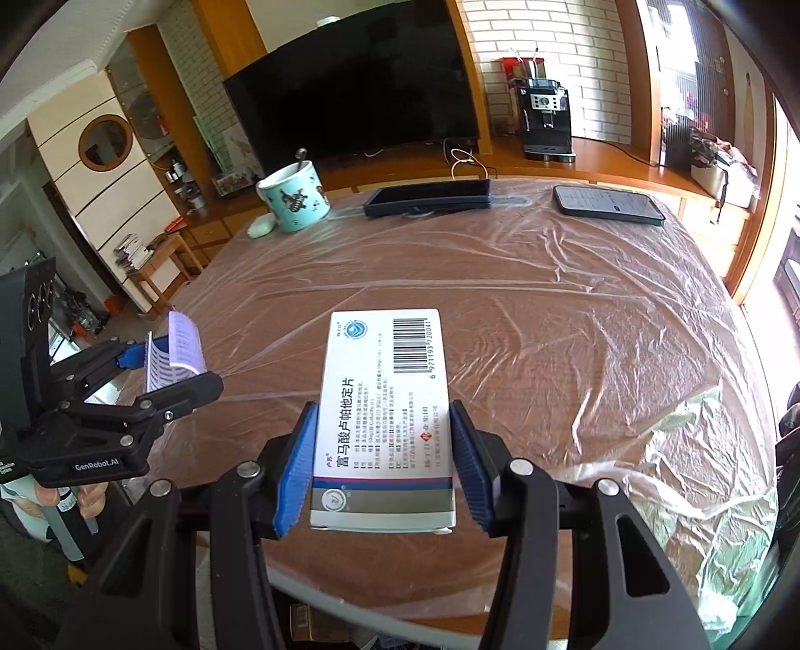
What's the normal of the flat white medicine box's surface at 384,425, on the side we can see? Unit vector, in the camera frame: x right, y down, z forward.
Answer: x=0.01, y=-0.58, z=-0.82
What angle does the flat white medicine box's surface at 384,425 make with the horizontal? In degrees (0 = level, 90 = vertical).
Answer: 16°
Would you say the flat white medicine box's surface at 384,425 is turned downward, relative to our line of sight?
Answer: no
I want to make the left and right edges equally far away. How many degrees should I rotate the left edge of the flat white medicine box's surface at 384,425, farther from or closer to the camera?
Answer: turn it closer to the camera by 2°
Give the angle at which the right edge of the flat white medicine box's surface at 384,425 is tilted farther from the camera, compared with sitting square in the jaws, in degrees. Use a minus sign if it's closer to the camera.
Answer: -2
